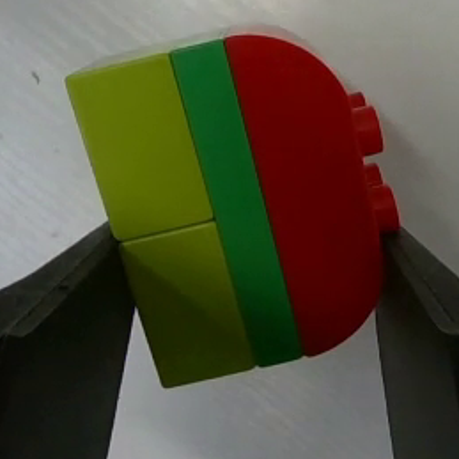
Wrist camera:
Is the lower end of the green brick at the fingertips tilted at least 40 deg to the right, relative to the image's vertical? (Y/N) N
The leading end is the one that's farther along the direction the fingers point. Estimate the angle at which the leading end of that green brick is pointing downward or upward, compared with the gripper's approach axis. Up by 52 deg
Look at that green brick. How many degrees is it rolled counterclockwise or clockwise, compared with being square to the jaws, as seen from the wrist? CCW by 18 deg
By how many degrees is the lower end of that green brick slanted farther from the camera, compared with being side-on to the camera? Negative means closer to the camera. 15
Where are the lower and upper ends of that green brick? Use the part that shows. (283, 362) and (195, 45)
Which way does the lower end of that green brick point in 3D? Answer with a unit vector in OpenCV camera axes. (0.26, 0.92, 0.29)
